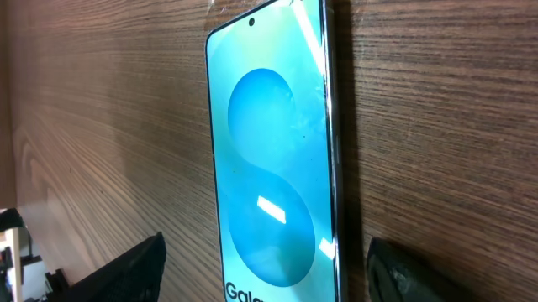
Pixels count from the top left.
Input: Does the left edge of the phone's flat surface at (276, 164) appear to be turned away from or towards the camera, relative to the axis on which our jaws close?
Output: away from the camera
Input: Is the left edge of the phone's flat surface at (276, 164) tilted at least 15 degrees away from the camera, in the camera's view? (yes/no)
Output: yes
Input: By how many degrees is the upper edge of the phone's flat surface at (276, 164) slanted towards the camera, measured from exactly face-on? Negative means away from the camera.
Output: 8
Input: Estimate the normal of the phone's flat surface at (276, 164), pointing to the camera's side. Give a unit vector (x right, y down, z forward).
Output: x=-0.65, y=0.07, z=-0.75
